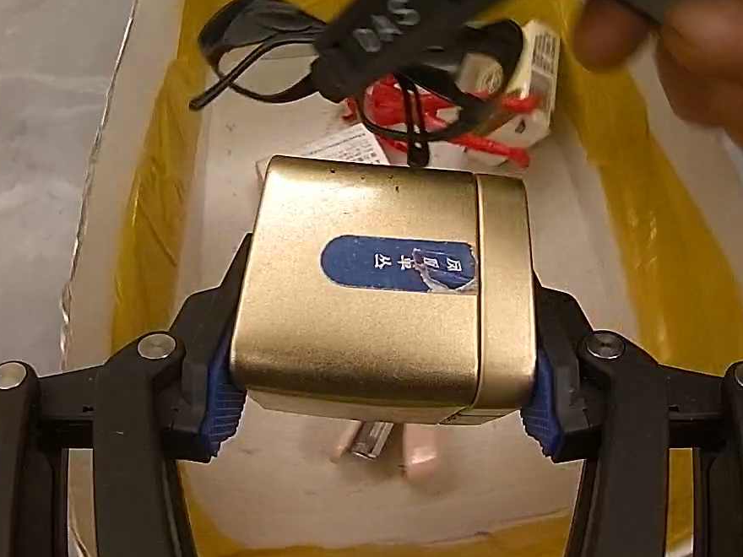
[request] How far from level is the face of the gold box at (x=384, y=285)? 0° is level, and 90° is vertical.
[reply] 2 degrees
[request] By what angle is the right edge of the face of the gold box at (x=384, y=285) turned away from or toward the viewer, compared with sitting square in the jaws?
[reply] 1 degree away from the viewer
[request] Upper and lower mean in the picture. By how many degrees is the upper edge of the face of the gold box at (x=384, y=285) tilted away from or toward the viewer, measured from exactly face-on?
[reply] 18 degrees away from the viewer
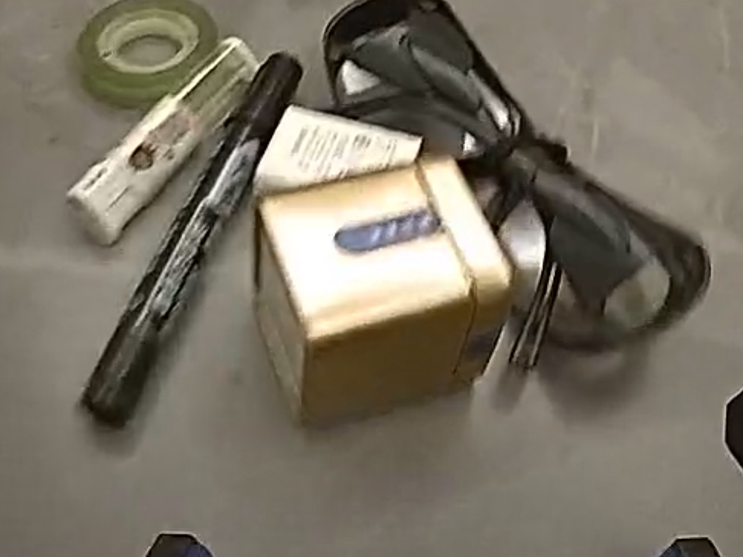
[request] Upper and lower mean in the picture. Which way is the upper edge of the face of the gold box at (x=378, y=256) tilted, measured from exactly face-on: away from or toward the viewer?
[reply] away from the viewer
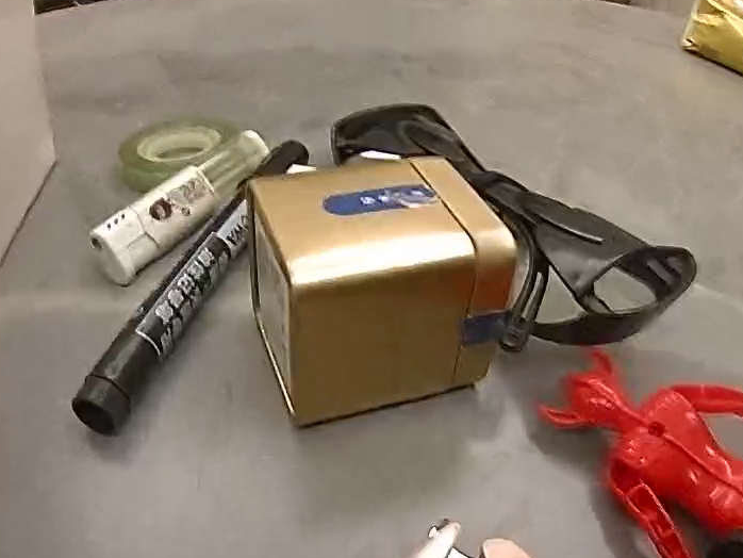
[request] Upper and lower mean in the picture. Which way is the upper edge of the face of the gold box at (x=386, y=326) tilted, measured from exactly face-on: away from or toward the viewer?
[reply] toward the viewer
